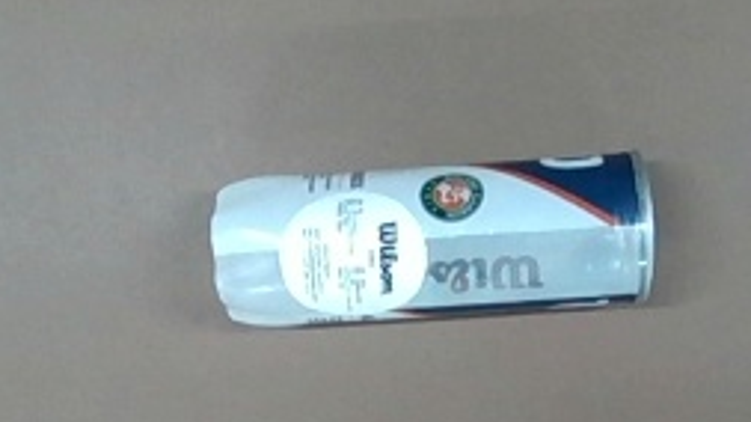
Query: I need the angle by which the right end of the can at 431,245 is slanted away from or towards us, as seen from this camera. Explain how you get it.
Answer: Ends: right 652,229; left 213,262
Axis, left to right (right, down, forward): [1.00, -0.07, -0.06]
Result: 1° towards
